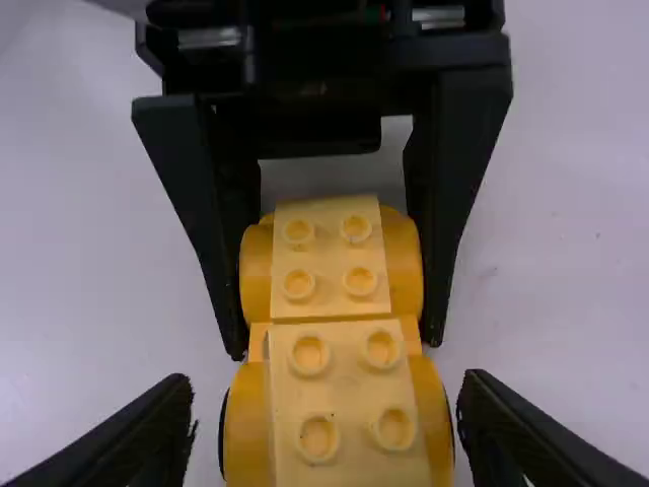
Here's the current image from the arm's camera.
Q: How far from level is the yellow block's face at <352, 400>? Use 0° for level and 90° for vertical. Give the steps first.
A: Normal (right, down, forward): [-0.03, -0.47, -0.88]
Up: [-0.07, -0.51, -0.85]
Result: 4 deg.
